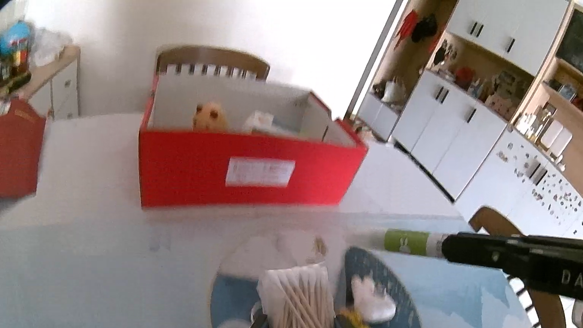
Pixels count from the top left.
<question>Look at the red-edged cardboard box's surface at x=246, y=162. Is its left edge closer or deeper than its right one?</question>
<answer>closer</answer>
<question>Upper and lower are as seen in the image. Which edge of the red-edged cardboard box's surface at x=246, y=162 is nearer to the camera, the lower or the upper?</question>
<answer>upper</answer>
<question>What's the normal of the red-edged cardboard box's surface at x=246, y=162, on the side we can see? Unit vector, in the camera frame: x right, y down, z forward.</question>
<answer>[0.29, 0.61, -0.74]</answer>
